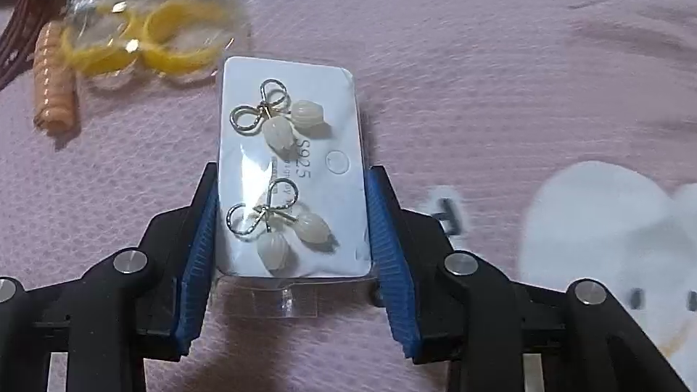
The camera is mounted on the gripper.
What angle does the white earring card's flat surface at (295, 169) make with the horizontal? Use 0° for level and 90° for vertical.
12 degrees
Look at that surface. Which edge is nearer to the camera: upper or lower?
lower
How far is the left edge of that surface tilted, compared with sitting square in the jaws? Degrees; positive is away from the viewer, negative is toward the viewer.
-3
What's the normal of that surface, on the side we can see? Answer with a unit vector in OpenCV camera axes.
x=0.17, y=-0.32, z=-0.93
